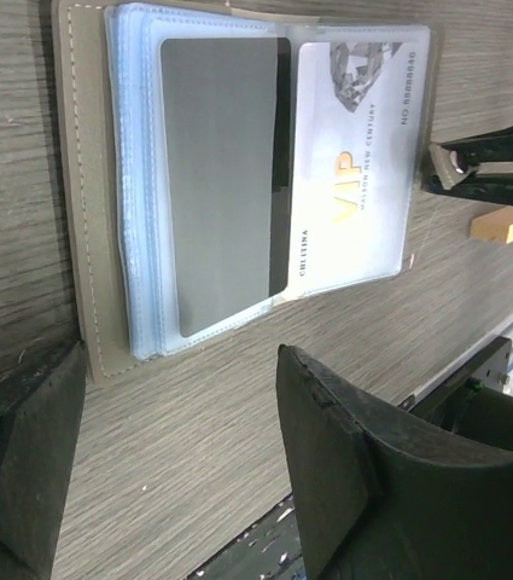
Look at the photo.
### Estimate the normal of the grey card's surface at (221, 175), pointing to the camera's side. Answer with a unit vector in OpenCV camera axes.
(0.74, 0.25, -0.63)

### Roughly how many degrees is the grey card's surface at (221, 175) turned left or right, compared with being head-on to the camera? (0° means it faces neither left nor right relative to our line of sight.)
right by 44°

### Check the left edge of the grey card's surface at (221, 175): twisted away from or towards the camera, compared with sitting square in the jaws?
towards

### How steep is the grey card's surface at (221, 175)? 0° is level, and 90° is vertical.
1°

